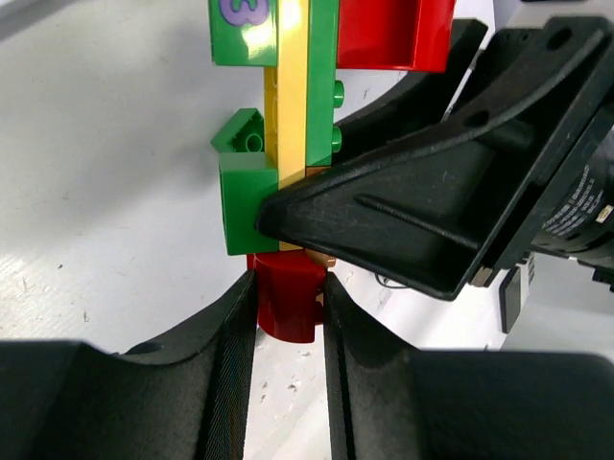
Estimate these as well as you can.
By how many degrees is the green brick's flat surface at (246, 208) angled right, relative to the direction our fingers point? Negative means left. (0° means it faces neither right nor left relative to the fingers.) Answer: 10
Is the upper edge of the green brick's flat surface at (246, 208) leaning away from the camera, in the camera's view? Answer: No
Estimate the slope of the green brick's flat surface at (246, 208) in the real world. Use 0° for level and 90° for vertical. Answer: 35 degrees
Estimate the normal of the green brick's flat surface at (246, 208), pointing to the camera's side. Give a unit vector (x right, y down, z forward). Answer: x=0.14, y=0.36, z=-0.92
